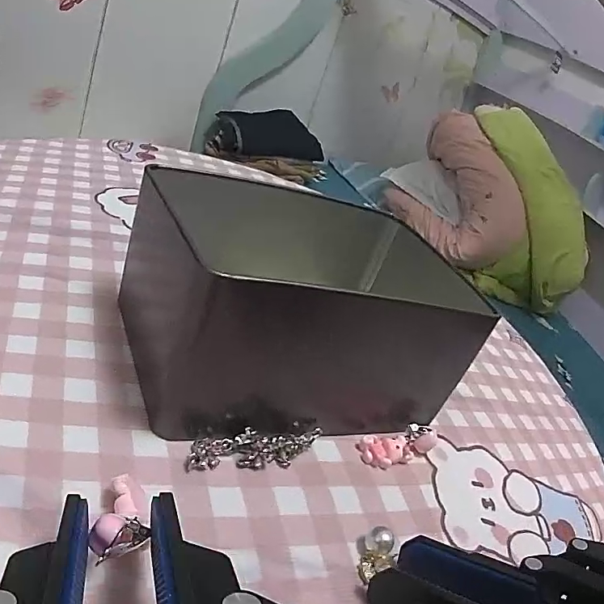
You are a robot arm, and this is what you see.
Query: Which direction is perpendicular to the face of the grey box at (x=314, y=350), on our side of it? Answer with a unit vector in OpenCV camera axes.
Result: [0.41, 0.56, -0.72]
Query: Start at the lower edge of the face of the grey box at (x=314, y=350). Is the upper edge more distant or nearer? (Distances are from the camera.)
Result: nearer
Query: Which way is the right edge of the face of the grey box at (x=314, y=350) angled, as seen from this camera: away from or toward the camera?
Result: away
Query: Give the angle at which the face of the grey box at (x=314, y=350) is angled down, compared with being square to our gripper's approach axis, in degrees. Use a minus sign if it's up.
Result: 28
